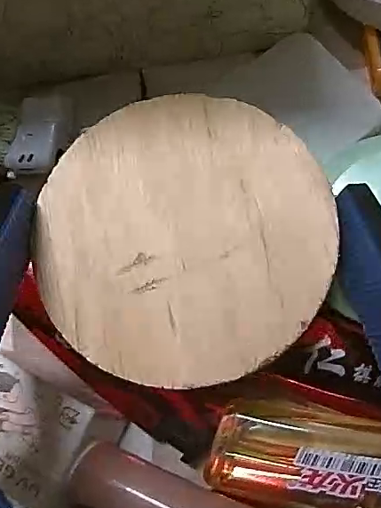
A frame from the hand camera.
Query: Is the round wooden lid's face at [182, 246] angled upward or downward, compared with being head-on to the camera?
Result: Up.
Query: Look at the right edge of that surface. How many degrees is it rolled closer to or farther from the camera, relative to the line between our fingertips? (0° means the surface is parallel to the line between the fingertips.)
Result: 9° closer.
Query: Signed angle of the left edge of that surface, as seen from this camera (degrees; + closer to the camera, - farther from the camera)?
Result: -9
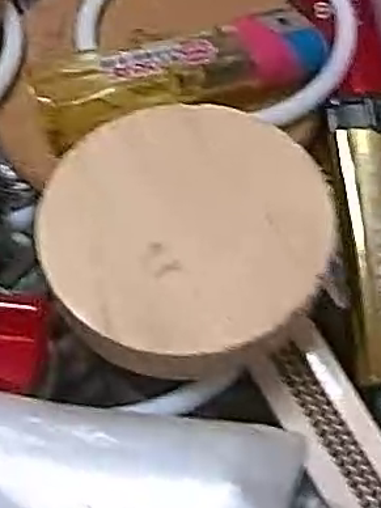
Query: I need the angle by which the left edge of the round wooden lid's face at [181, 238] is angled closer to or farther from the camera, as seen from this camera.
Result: 0°.
